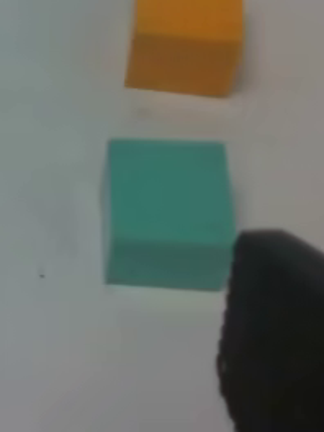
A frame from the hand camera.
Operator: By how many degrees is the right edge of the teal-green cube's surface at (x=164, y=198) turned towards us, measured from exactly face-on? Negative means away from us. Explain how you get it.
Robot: Normal (right, down, forward): (0.13, -0.45, -0.88)
Result: -9
